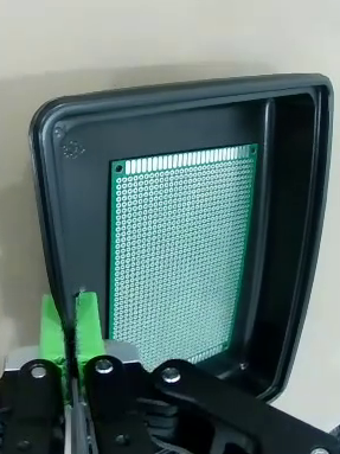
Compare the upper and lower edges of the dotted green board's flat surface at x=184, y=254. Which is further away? the lower edge
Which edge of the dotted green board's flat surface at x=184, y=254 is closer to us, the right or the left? the left edge
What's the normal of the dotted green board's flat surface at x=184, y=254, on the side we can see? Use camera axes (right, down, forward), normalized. (0.54, 0.39, -0.75)
